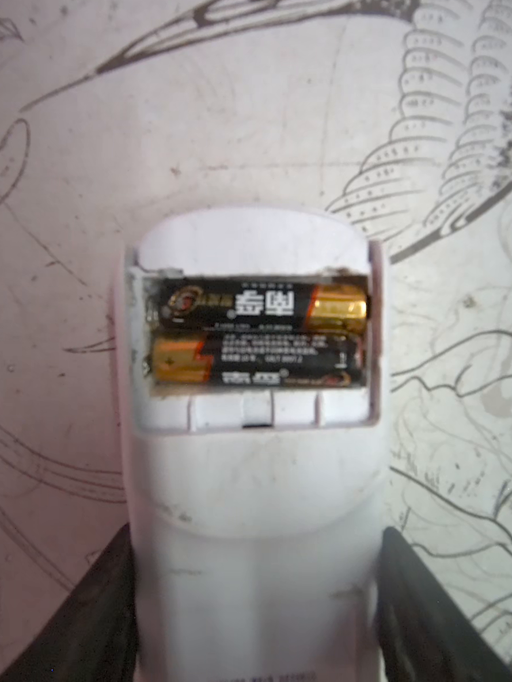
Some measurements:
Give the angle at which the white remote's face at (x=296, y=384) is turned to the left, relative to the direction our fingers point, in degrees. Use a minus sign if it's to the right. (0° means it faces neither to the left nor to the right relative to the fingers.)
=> -2
